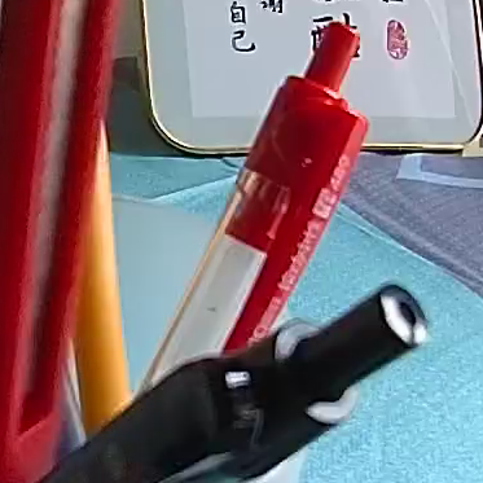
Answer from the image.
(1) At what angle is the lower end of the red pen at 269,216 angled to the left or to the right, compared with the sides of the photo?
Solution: left by 25 deg
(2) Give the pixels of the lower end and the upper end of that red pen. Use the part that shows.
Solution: 176,403 and 354,27
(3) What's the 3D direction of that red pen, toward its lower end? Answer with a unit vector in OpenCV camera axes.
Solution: x=-0.44, y=0.90, z=0.02
